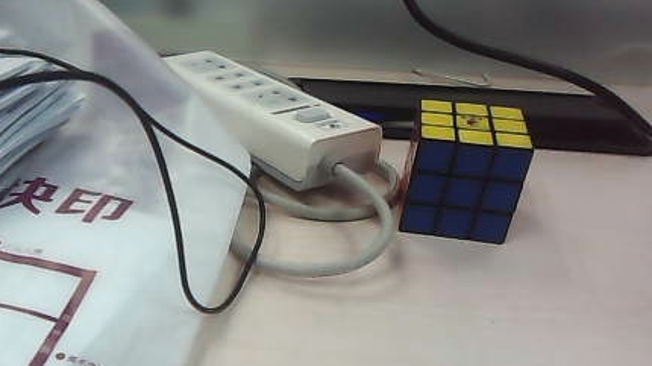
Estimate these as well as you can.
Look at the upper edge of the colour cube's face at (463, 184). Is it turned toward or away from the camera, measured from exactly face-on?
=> Toward the camera.
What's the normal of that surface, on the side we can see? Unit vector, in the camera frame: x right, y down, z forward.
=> x=-0.08, y=0.44, z=-0.89
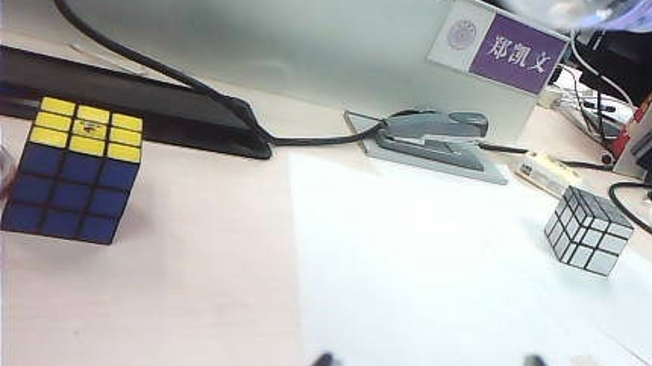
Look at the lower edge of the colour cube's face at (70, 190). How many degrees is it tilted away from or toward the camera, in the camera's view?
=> Away from the camera by 32°.
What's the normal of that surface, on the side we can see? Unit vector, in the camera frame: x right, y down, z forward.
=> x=0.21, y=0.53, z=-0.82
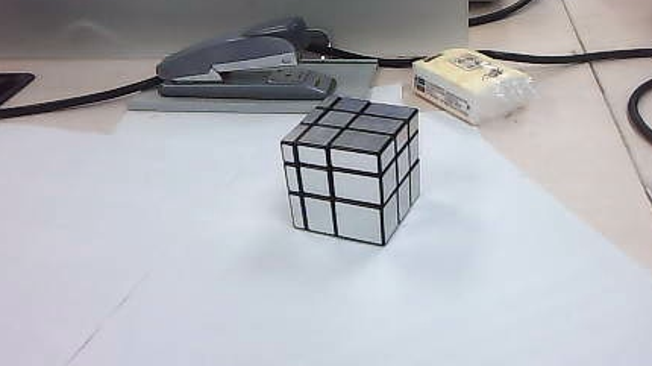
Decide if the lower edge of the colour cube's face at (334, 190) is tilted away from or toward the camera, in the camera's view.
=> Away from the camera.
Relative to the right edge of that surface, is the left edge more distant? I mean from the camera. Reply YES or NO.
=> YES
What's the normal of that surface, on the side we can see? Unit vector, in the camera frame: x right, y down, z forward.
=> x=-0.44, y=0.51, z=-0.74
